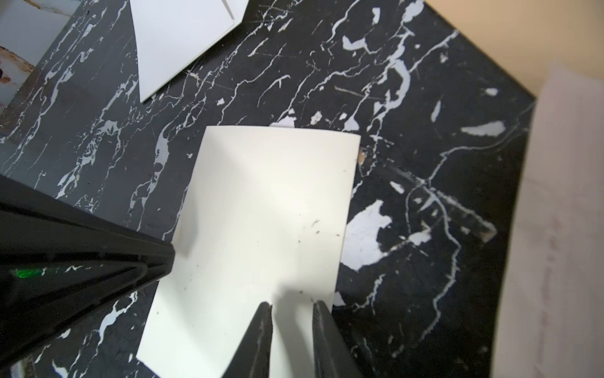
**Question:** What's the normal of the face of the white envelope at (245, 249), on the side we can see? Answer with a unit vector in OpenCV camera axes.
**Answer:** x=-0.29, y=-0.26, z=-0.92

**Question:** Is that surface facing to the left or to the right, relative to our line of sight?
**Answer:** left

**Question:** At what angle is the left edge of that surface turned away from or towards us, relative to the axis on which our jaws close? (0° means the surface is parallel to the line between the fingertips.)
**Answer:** away by 19°

